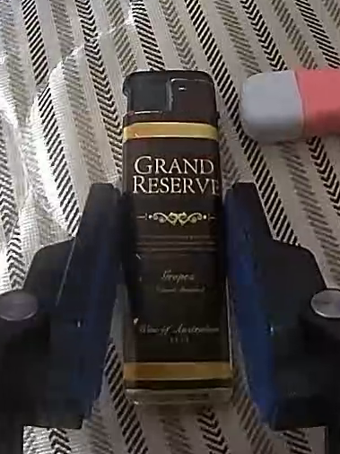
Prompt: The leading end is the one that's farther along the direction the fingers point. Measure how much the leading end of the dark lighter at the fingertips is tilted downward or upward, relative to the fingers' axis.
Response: 42° upward

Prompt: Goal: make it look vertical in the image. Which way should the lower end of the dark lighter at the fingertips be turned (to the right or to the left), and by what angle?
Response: Turn it 4° to the left

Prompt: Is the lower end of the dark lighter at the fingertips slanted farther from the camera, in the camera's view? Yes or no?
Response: No

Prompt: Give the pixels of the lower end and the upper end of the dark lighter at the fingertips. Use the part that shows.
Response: column 184, row 401 and column 163, row 71

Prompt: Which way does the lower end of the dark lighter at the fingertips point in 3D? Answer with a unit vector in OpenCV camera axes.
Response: x=0.06, y=0.96, z=-0.26

